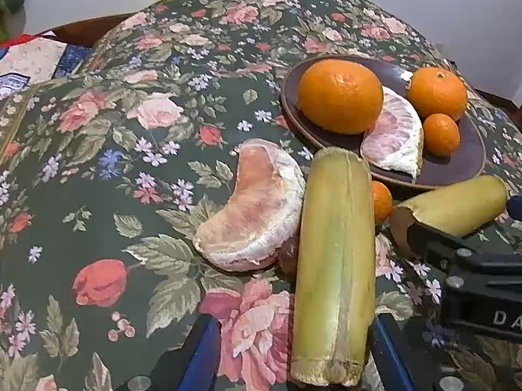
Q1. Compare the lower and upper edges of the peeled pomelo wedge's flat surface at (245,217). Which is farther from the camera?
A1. Upper.

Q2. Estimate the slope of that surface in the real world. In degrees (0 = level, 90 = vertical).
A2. 13°.

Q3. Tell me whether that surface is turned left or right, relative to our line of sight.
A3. Left.

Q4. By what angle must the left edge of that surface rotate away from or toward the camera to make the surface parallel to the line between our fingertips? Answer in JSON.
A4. {"turn": "toward", "degrees": 2}

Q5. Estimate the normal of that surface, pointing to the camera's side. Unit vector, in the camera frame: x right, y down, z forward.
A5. [-0.10, -0.76, -0.64]

